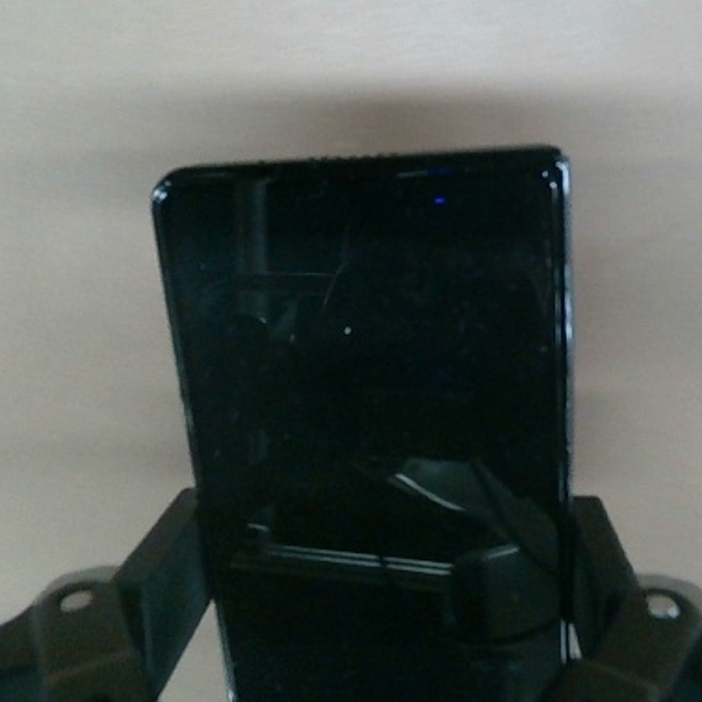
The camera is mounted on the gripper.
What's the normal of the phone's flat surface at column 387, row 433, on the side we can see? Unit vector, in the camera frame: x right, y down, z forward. (-0.22, 0.33, -0.92)
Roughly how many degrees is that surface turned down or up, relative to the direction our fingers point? 5° down
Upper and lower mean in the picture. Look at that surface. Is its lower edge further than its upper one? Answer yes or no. yes
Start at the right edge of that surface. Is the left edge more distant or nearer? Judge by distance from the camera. more distant
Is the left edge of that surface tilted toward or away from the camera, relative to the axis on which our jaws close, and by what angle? 6° away
